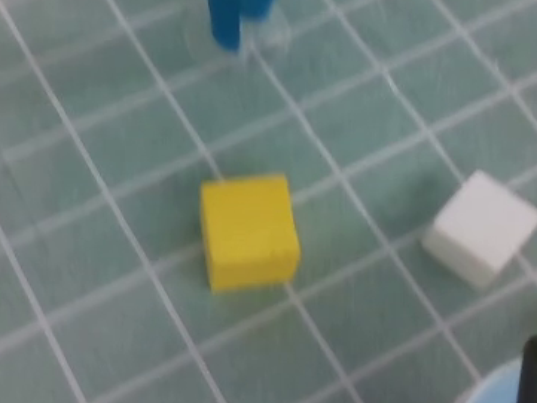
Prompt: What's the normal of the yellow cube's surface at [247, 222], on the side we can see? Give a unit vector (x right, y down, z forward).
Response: [0.06, -0.43, -0.90]

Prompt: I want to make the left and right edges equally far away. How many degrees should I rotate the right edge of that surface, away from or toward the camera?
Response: turn it toward the camera by 3°

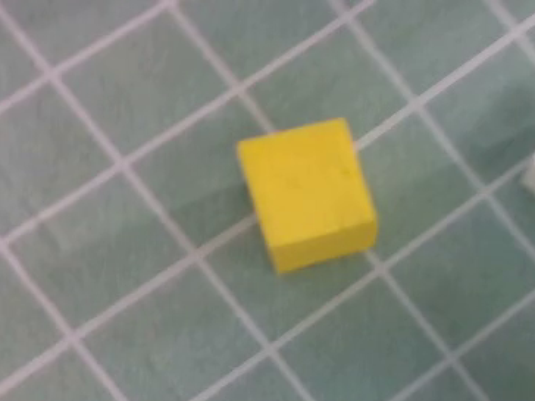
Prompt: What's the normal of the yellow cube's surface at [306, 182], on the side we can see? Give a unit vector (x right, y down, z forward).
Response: [-0.08, -0.34, -0.94]

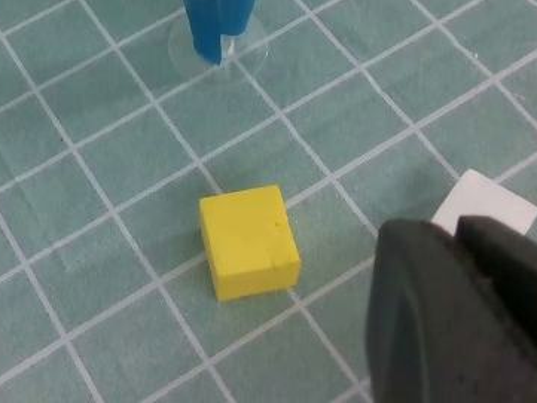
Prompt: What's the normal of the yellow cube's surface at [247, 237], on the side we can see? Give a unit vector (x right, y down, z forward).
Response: [0.05, -0.39, -0.92]

